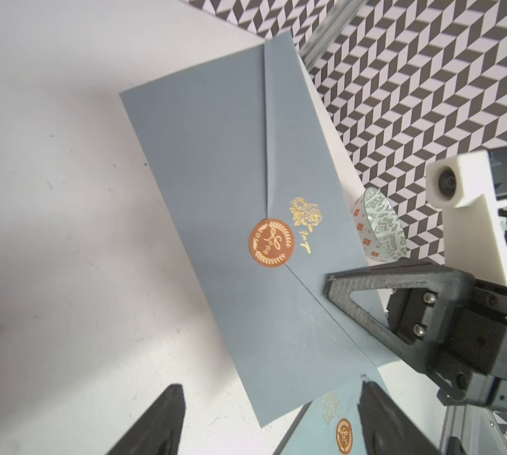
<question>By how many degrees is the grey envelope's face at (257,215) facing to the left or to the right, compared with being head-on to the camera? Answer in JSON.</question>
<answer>{"direction": "right", "degrees": 6}</answer>
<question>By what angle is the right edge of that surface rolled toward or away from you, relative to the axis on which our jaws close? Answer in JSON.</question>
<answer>{"direction": "away", "degrees": 6}</answer>
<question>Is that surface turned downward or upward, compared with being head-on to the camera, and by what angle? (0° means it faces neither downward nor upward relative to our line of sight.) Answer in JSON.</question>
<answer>{"direction": "up", "degrees": 3}</answer>
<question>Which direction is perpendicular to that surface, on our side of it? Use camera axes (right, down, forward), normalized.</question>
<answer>x=0.08, y=-0.01, z=-1.00</answer>
